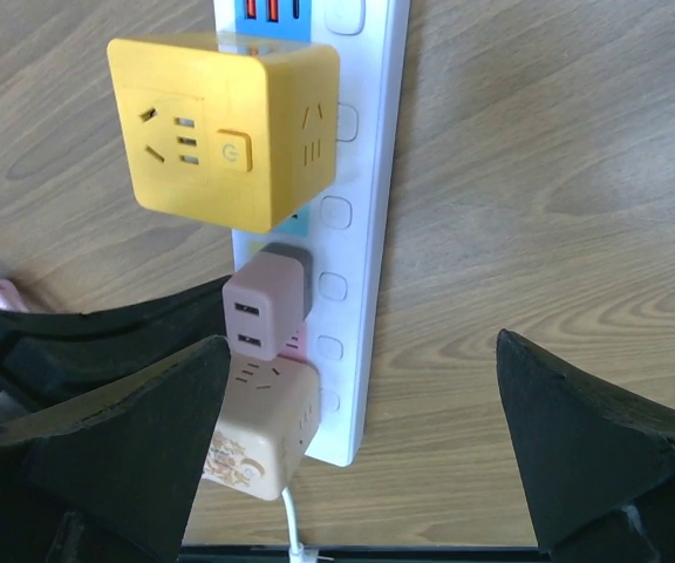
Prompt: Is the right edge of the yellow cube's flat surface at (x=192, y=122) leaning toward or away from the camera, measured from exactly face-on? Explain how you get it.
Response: Normal (right, down, forward): [-0.33, 0.47, -0.82]
Result: toward

